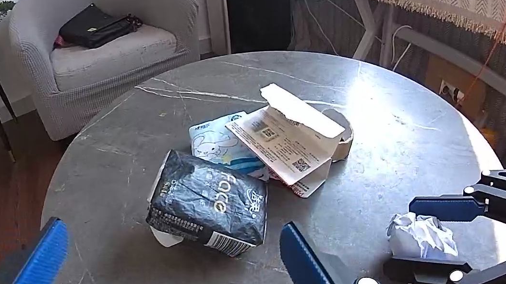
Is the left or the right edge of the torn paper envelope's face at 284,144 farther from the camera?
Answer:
The right edge
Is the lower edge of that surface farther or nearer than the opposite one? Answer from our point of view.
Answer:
Nearer
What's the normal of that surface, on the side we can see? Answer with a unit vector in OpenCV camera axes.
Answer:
x=0.13, y=-0.72, z=-0.68
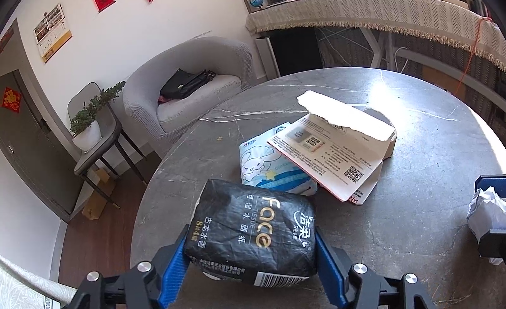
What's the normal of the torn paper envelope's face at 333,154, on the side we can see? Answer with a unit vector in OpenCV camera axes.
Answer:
x=-0.19, y=-0.68, z=-0.71
